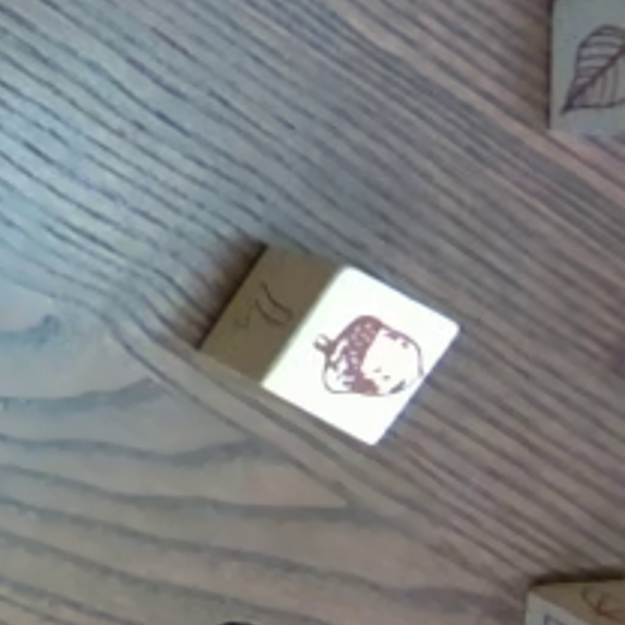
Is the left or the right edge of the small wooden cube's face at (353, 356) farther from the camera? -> Right
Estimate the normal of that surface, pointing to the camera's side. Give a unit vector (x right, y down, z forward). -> (0.51, 0.23, -0.83)
